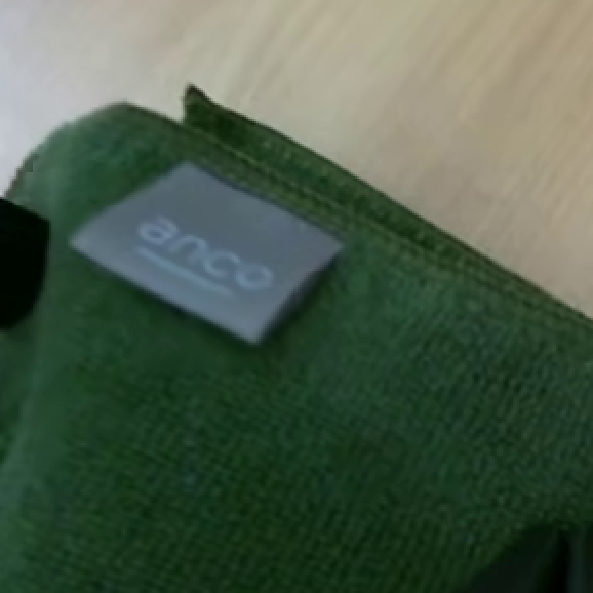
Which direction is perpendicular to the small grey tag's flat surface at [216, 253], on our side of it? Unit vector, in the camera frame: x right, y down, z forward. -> (-0.41, -0.45, -0.80)
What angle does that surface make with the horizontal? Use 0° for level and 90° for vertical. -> 6°
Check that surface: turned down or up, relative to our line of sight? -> up
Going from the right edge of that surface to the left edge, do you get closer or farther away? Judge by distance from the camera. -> farther away
